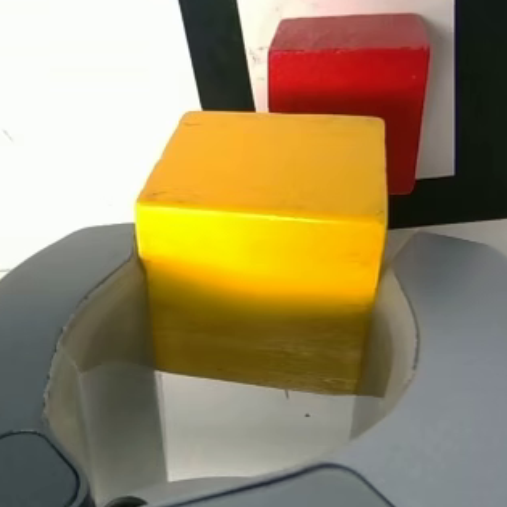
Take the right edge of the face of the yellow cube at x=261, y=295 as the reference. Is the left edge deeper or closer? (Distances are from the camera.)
Deeper

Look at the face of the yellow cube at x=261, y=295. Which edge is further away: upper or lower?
The lower edge

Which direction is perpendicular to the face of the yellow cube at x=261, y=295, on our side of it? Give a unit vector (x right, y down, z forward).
[-0.15, 0.53, -0.83]

